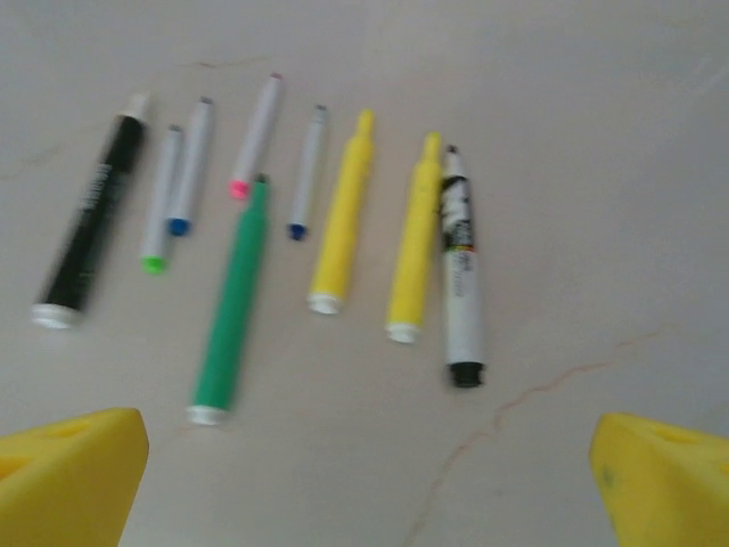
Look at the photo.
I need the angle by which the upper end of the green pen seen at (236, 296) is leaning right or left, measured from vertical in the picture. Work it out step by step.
Ends: upper (265, 175); lower (207, 425)
Result: Right by 13 degrees
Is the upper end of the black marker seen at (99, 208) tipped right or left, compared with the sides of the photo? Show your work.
Ends: upper (143, 92); lower (54, 328)
Result: Right
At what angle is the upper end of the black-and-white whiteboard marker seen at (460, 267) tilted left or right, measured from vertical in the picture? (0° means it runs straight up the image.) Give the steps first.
Ends: upper (452, 146); lower (468, 387)
Result: Left by 4 degrees
